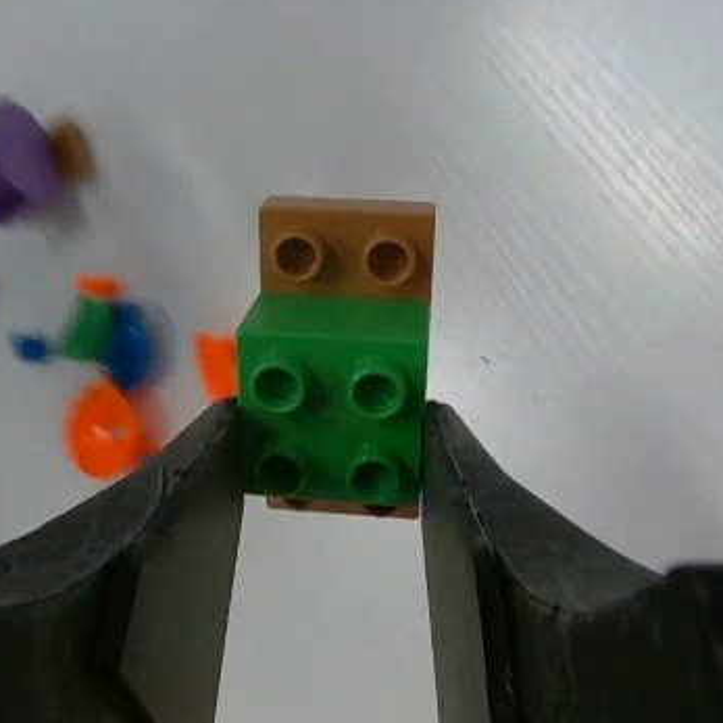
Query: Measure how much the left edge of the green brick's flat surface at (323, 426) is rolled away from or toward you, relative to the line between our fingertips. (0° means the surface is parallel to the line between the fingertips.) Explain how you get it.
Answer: Normal (right, down, forward): (-0.10, 0.34, -0.93)
Line between the fingertips: (1.00, 0.00, -0.01)
Result: 5° away
